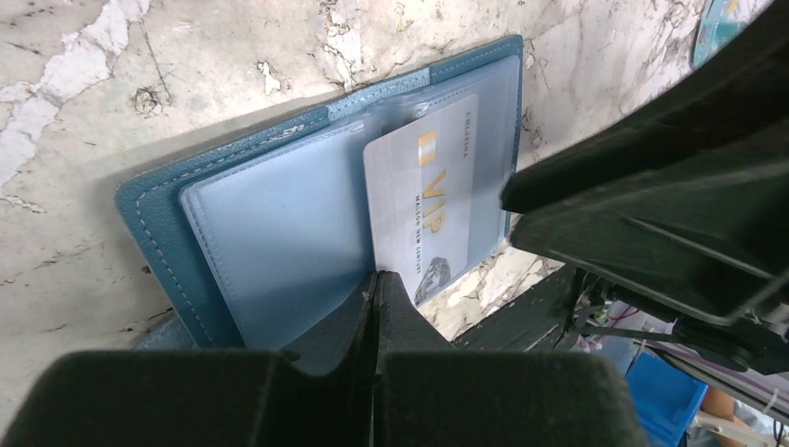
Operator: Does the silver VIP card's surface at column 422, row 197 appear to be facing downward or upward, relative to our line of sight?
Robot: downward
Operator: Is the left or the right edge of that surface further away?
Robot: the right edge
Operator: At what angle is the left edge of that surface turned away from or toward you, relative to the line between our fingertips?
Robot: 43 degrees toward me
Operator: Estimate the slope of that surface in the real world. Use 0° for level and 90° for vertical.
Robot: 2 degrees
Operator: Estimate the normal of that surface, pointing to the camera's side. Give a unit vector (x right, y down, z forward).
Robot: [0.68, 0.36, -0.64]
